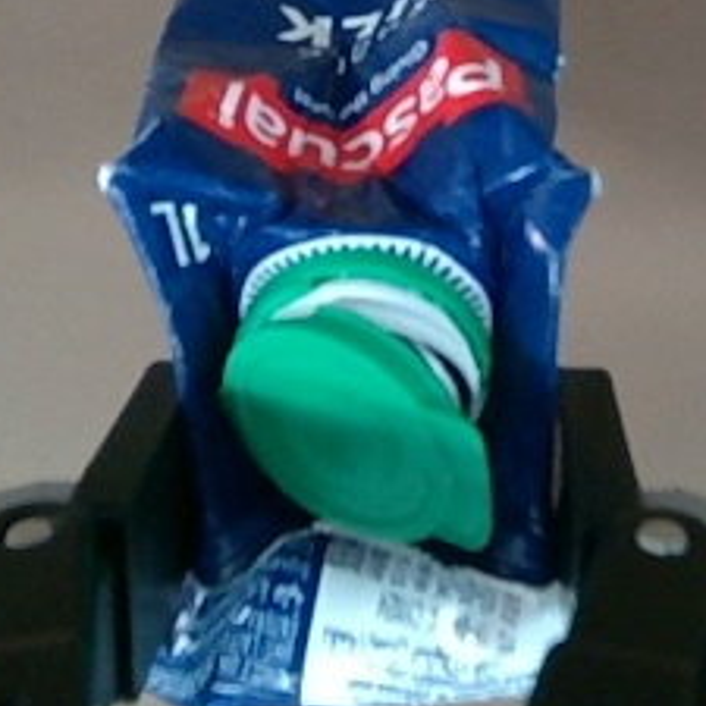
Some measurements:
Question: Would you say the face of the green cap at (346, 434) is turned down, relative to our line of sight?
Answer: Yes.

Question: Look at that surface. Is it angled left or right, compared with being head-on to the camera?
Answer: Left.

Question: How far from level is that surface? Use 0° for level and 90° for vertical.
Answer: 10°.

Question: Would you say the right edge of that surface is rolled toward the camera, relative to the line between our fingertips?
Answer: Yes.

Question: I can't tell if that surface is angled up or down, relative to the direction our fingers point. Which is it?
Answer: Down.

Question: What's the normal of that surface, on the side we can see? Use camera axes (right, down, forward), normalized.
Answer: x=-0.31, y=0.58, z=-0.75

